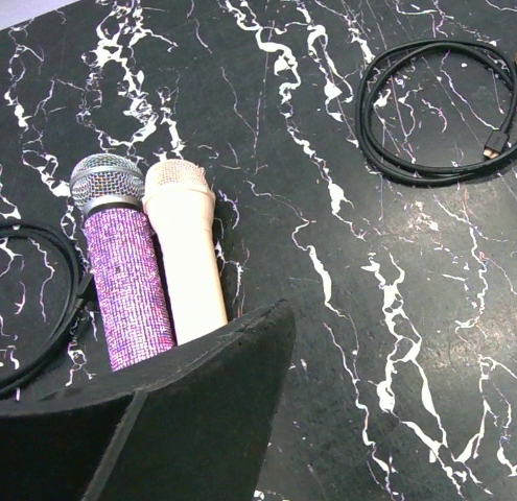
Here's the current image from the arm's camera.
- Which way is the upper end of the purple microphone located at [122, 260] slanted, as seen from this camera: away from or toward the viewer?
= Away from the viewer.
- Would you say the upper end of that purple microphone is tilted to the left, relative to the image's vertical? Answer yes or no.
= Yes.
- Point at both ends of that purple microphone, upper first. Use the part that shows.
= [96, 154] and [148, 361]
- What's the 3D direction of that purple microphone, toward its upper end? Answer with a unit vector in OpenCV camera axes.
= (-0.28, -0.86, 0.43)
